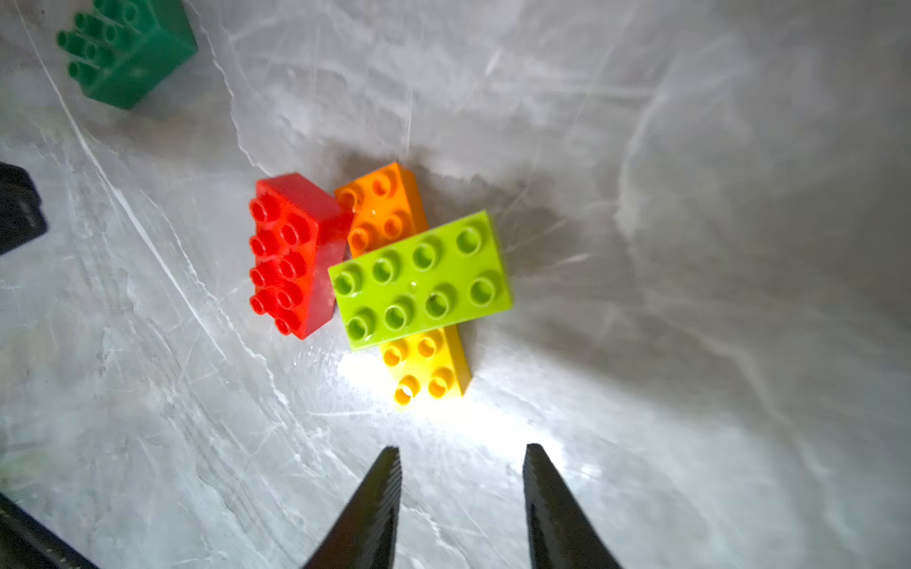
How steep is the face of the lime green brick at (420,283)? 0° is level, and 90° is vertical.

1°

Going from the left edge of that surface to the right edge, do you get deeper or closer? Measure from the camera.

Closer

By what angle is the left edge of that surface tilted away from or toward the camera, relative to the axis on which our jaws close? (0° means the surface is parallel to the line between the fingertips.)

15° away

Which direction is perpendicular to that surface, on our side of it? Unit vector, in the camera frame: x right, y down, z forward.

[-0.25, 0.10, -0.96]

